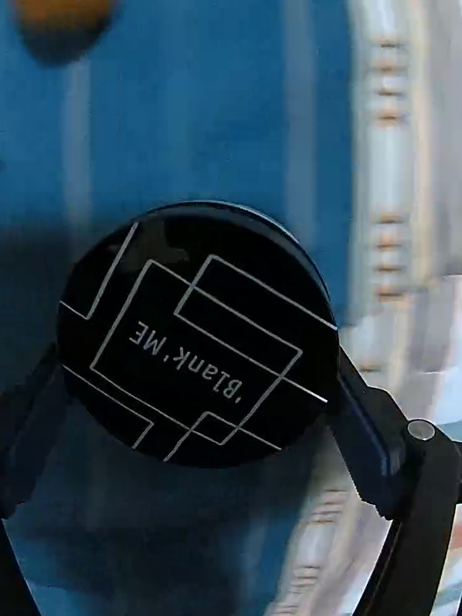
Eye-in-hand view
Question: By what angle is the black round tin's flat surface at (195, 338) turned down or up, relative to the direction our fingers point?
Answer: 2 degrees up.

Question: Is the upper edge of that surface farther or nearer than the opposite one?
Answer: Nearer.

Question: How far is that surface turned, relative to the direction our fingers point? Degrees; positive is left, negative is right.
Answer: 5

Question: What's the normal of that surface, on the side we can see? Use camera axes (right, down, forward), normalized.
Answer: (0.00, 0.37, -0.93)

